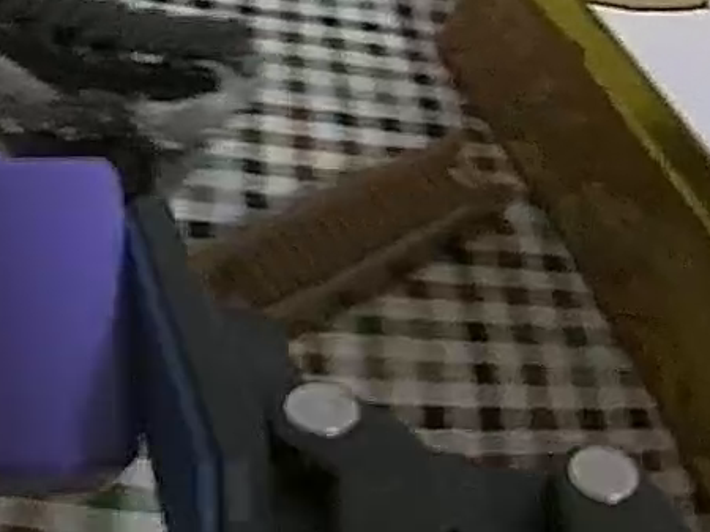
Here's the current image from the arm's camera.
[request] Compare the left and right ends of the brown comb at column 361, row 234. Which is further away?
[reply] The right end
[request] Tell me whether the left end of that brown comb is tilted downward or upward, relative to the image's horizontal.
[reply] Down
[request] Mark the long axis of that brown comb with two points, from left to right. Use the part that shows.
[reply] column 210, row 306 and column 507, row 155
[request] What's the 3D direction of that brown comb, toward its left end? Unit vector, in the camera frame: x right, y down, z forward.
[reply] x=-0.69, y=0.34, z=-0.64
